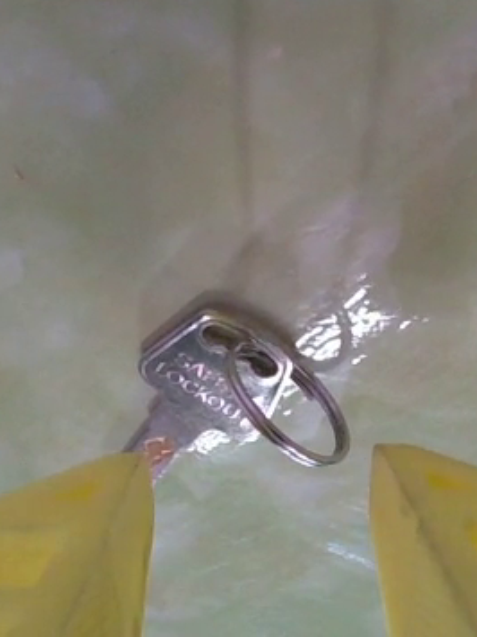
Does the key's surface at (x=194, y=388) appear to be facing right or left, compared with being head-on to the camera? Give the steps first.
Normal (right, down, forward): (-0.15, 0.59, -0.79)
Result: left
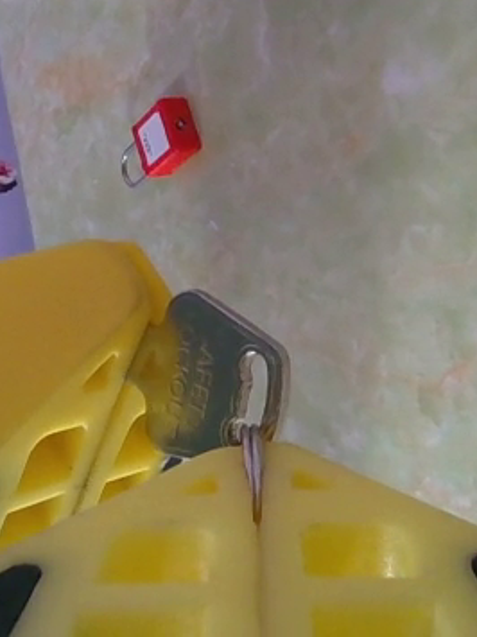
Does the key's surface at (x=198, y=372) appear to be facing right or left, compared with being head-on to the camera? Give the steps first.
Normal (right, down, forward): (-0.49, 0.15, -0.86)
Result: left
